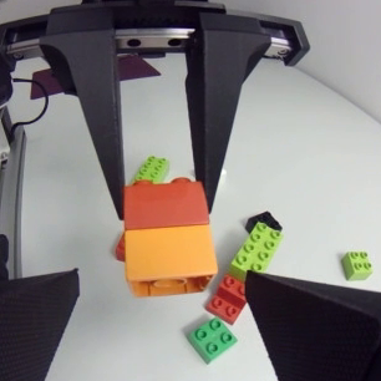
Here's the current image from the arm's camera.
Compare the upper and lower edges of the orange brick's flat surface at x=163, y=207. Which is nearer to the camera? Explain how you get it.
Normal (right, down, forward): [0.09, -0.55, -0.83]
Result: The lower edge.
